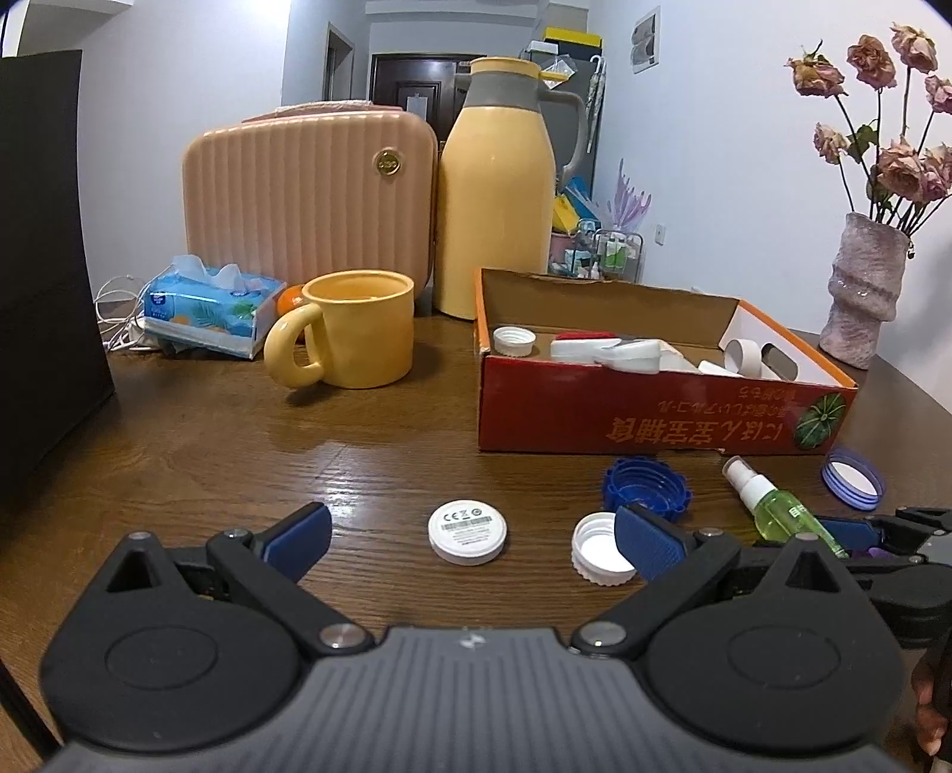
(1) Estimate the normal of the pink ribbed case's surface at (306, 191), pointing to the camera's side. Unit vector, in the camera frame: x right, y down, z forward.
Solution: (0.06, 0.48, -0.87)
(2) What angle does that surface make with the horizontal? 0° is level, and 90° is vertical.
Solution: 90 degrees.
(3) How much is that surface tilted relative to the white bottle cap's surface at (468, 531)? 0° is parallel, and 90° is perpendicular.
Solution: 87 degrees.
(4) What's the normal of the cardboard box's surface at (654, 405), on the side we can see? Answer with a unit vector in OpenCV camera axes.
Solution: (0.01, 0.53, -0.85)
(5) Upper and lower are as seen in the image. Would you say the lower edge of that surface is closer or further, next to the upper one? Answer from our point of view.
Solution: Further.
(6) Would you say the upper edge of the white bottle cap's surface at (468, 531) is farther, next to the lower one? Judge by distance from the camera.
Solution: Yes.
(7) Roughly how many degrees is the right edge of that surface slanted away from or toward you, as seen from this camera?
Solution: 4 degrees away.
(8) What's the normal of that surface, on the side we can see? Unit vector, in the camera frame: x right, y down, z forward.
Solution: (0.06, -0.85, -0.52)
